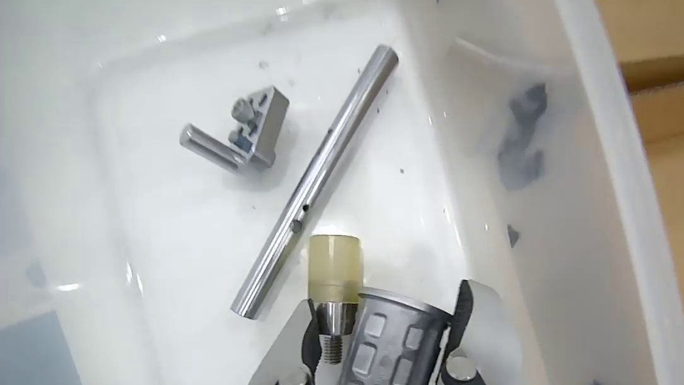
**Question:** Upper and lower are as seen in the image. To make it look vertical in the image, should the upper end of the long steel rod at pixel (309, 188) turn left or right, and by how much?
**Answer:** turn it left by 29 degrees

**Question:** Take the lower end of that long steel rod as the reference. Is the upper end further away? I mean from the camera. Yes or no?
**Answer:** yes

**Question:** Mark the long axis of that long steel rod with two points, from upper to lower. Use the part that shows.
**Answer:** (388, 46) and (241, 316)

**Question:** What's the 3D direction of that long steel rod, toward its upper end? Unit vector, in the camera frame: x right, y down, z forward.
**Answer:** (0.49, -0.85, 0.21)

